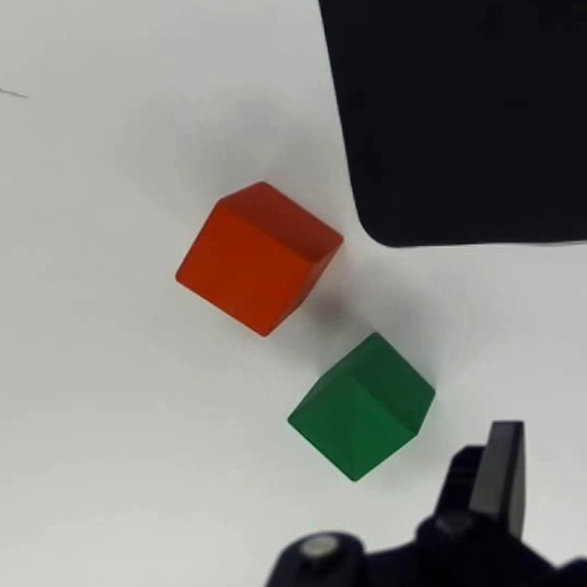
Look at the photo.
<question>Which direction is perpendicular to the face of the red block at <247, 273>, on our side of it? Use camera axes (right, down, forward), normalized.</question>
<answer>(-0.36, 0.37, -0.86)</answer>
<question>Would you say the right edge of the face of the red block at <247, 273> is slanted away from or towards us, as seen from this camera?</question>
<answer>towards</answer>
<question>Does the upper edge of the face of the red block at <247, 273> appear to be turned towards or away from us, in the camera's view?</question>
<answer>towards</answer>
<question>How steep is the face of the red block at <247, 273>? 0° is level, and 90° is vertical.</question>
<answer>2°</answer>
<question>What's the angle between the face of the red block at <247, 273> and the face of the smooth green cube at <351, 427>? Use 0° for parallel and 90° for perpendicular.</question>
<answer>4°</answer>
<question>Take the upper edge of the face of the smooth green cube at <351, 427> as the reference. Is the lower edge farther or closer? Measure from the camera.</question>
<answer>farther</answer>
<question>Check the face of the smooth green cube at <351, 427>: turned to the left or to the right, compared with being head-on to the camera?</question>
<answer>left</answer>
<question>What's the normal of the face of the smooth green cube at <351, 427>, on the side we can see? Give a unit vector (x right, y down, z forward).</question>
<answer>(-0.38, 0.30, -0.87)</answer>
